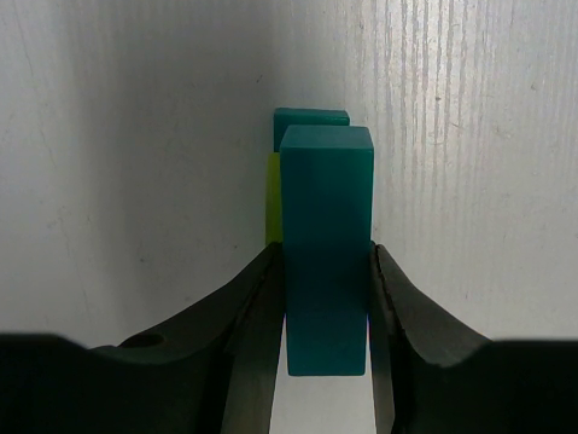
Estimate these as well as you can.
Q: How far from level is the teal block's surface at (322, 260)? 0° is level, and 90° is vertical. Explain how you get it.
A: Normal (right, down, forward): x=-0.08, y=0.39, z=-0.92
Up: x=-0.05, y=0.38, z=-0.92
Result: 2°.
